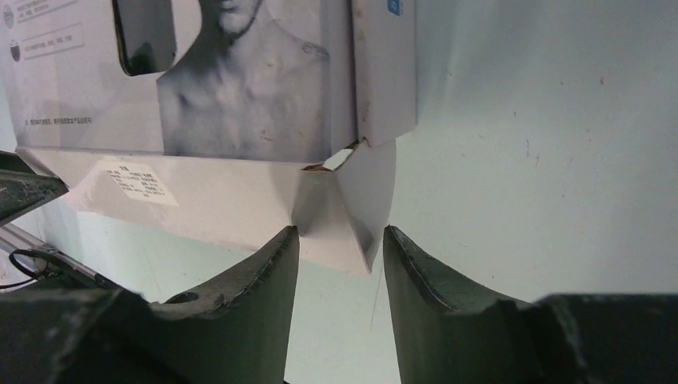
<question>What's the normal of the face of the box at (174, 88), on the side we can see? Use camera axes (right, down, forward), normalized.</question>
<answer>(-0.50, 0.16, -0.85)</answer>
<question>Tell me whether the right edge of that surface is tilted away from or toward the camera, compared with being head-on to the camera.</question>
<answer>toward</answer>
